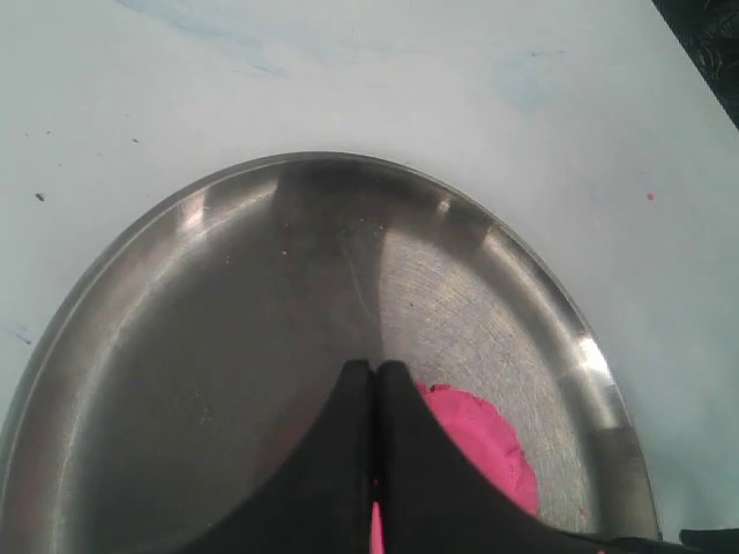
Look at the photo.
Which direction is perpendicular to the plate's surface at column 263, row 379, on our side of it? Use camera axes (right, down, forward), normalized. [0.53, -0.35, -0.77]
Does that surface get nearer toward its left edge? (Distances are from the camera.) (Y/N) Y
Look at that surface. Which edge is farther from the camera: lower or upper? Upper
